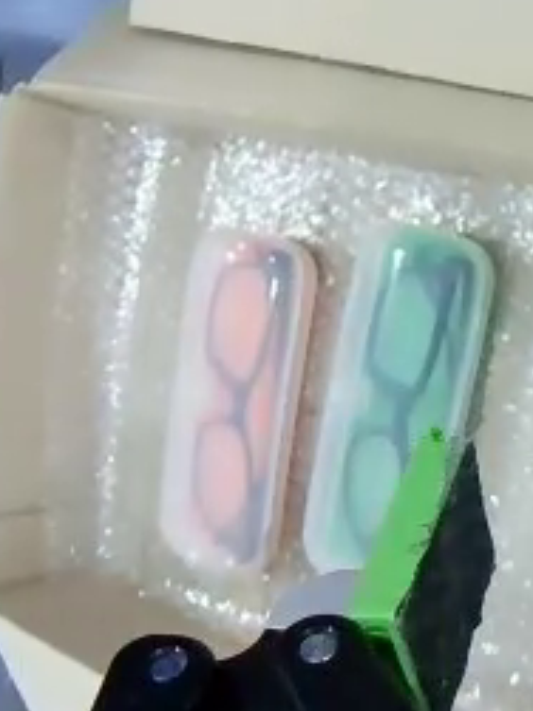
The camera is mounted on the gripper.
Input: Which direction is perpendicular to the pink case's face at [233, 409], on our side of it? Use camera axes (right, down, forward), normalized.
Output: x=-0.57, y=0.03, z=-0.82
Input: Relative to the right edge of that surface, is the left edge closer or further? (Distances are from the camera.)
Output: Further
